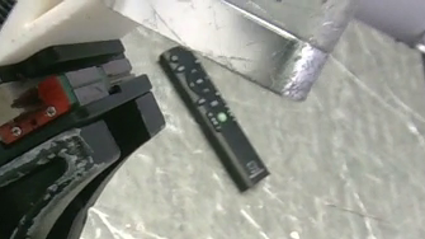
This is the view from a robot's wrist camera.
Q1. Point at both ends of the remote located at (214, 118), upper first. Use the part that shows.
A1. (170, 48) and (256, 183)

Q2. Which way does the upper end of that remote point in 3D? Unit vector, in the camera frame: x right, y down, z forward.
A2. [-0.56, -0.82, 0.15]

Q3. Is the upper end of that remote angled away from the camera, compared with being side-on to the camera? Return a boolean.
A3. true

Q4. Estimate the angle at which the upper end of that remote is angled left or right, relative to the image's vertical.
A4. 32 deg left

